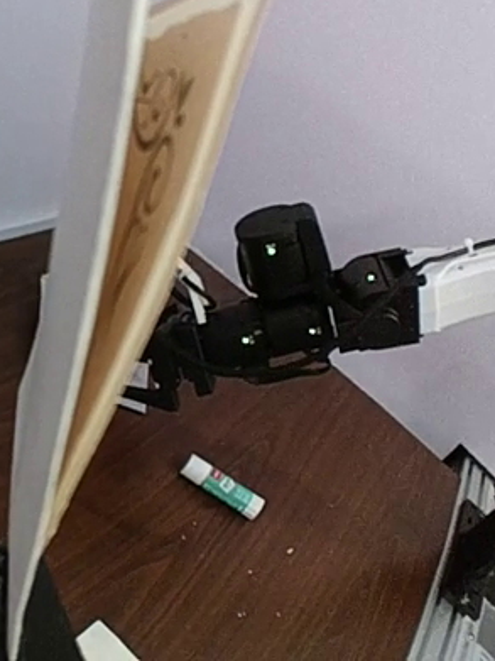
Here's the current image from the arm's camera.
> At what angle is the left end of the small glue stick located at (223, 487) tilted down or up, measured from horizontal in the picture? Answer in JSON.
{"direction": "up", "degrees": 33}
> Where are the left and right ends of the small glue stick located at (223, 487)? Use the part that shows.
(186, 463) and (260, 512)
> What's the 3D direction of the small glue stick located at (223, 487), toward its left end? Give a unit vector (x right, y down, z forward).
[-0.84, -0.53, -0.07]
